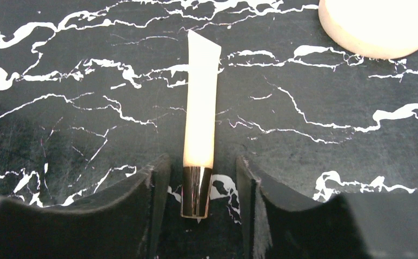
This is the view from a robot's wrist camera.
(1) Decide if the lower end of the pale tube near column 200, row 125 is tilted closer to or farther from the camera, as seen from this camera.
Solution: Closer
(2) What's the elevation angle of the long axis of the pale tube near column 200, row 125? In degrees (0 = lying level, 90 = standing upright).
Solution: 2°
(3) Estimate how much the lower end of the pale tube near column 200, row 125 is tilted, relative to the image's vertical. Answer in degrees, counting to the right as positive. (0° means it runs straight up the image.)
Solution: -3
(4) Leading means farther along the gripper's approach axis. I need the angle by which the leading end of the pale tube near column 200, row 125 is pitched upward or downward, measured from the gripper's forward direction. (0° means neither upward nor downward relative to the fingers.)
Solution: 20° up
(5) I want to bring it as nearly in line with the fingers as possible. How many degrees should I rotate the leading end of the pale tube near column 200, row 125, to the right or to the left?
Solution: Turn it 2° left
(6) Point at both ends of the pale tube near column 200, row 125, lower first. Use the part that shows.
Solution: column 195, row 218 and column 205, row 31
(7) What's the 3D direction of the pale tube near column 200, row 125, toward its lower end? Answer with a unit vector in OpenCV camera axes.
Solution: (-0.03, 0.93, -0.36)
